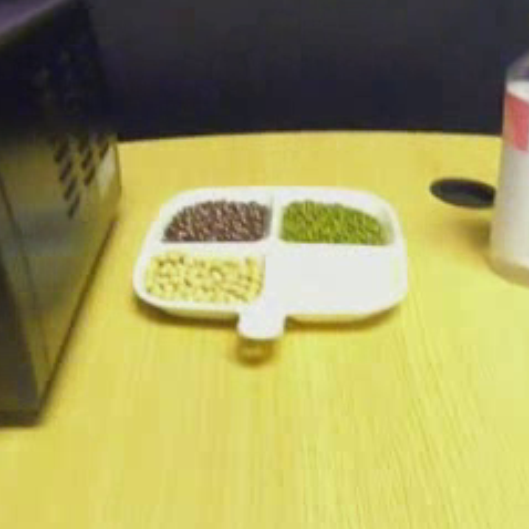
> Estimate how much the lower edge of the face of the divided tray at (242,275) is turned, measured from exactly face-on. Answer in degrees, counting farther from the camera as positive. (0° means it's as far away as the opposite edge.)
-58
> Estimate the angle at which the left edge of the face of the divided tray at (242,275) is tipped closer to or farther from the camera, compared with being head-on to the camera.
5° farther from the camera
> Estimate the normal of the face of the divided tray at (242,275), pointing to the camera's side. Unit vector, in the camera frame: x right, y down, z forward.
[-0.03, -0.85, -0.52]
